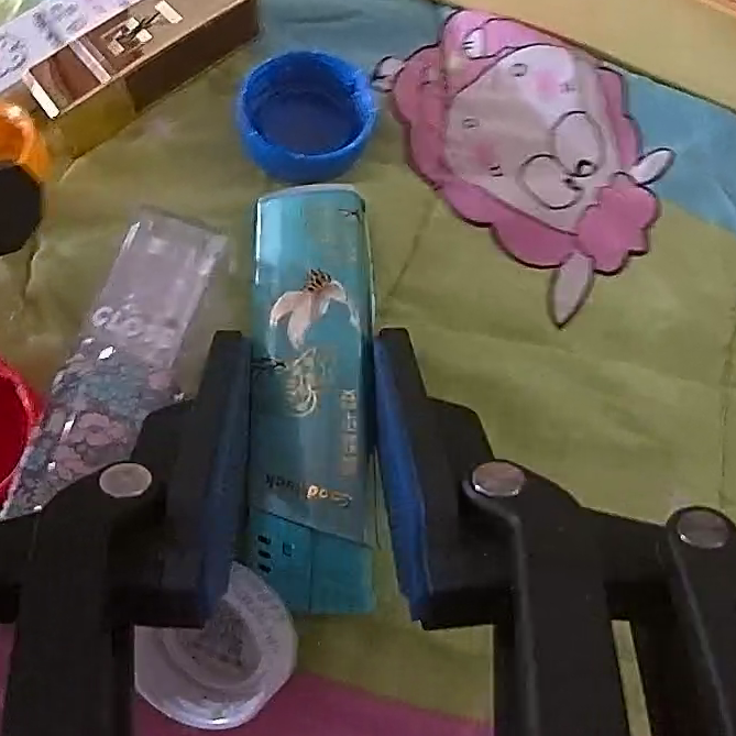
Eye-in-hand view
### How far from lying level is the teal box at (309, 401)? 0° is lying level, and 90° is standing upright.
2 degrees

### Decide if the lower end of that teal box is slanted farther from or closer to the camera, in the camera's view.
closer

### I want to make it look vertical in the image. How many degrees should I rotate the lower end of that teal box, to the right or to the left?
0 degrees

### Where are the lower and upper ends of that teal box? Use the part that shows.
(309, 614) and (309, 185)

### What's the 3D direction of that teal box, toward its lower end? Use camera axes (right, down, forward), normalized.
(0.03, 0.97, -0.24)

